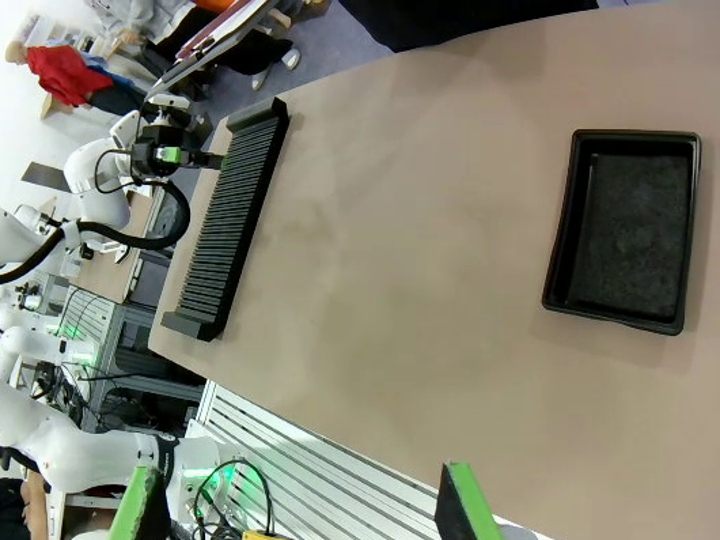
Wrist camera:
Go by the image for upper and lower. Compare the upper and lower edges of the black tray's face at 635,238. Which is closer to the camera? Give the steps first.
Normal (right, down, forward): [-0.68, -0.33, -0.66]
Result: lower
